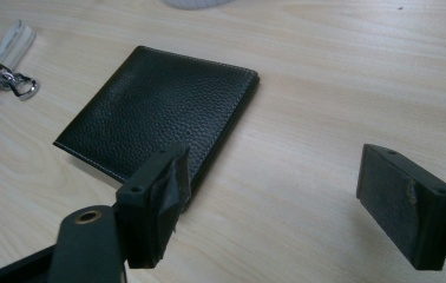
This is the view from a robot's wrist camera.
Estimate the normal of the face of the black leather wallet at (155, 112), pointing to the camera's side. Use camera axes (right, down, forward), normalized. [-0.33, -0.44, -0.83]
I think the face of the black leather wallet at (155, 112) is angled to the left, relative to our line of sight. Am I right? yes
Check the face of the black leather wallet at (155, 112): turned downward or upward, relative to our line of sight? upward
